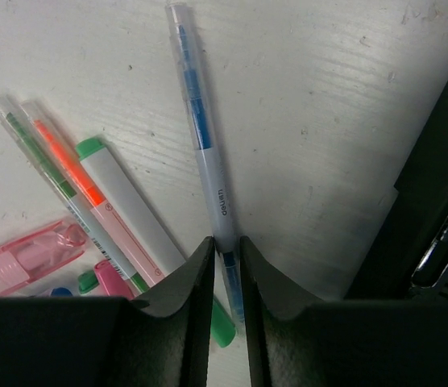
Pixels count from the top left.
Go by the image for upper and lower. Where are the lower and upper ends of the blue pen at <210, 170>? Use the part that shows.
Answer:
<241, 322> and <176, 3>
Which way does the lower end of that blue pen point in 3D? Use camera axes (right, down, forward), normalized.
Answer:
(0.19, 0.94, 0.28)
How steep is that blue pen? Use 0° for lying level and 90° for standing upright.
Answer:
3°
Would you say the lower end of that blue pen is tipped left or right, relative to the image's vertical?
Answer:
right
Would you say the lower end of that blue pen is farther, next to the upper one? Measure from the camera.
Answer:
yes
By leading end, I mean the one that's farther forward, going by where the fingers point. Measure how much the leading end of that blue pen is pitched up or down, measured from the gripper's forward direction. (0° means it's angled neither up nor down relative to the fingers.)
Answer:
up by 57°
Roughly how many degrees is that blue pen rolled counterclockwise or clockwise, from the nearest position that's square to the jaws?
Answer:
counterclockwise by 12°
